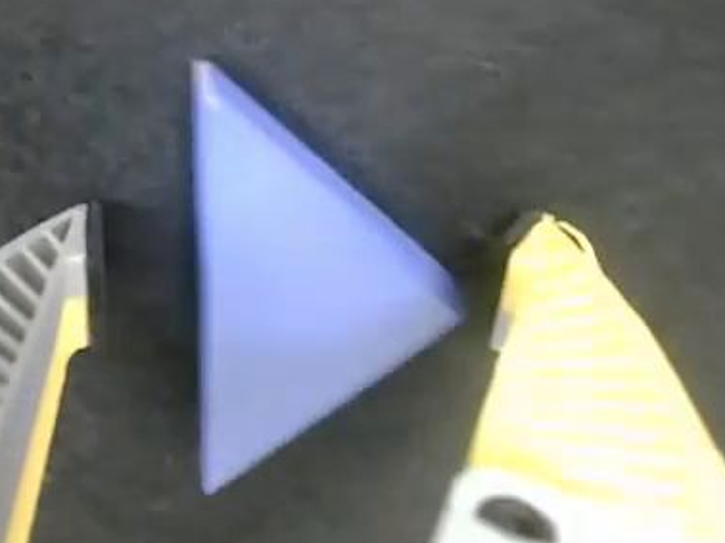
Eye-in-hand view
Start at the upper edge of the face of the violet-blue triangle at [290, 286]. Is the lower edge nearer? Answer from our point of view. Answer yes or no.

no

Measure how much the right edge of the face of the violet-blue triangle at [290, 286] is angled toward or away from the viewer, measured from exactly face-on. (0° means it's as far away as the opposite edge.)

7° away

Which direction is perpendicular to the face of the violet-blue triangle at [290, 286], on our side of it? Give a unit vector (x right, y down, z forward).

(0.17, 0.55, -0.81)

